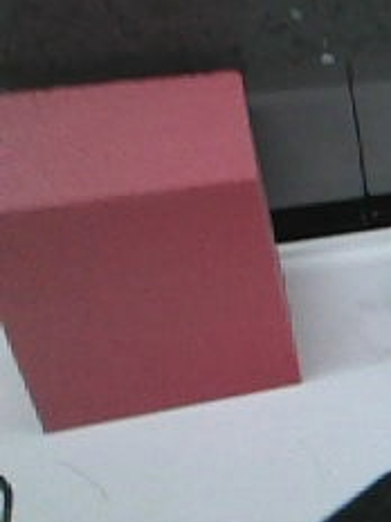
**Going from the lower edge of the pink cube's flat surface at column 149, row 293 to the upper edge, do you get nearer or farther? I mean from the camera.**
nearer

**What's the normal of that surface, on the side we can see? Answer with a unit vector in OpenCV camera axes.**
(0.02, 0.52, -0.85)

